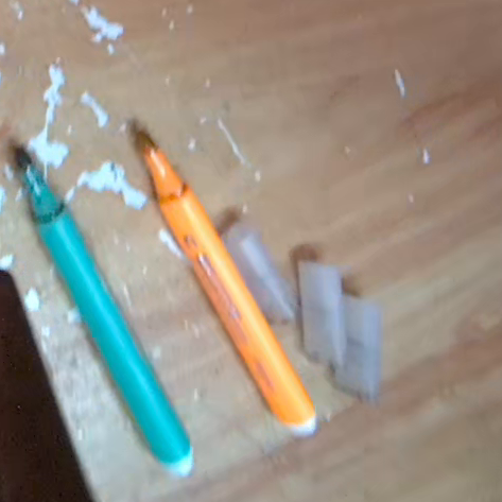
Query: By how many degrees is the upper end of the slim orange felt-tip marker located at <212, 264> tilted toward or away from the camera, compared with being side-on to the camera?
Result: Toward by 26°.
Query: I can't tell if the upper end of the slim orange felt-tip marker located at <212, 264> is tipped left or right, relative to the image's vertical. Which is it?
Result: Left.
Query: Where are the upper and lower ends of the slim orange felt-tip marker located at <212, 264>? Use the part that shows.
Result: <135, 124> and <307, 436>
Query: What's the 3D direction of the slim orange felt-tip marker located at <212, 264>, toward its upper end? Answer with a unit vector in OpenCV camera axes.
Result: [-0.42, -0.80, -0.44]
